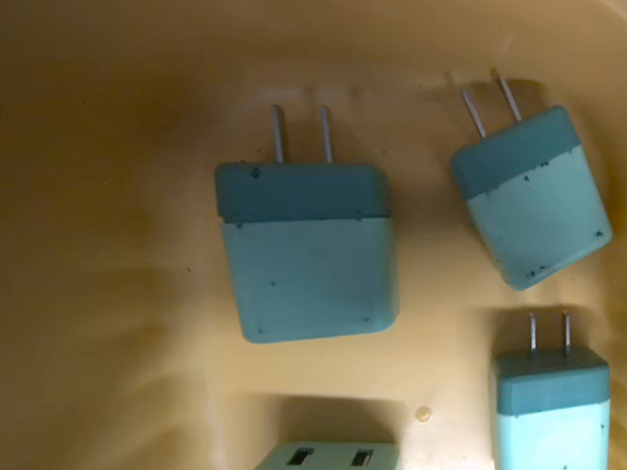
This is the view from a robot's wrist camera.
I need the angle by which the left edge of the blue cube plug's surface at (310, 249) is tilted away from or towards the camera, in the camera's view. 15 degrees away from the camera.
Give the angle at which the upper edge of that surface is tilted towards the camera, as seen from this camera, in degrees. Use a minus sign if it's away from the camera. 2
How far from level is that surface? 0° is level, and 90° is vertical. 1 degree.
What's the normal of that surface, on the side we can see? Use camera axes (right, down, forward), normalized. (-0.26, 0.01, -0.97)
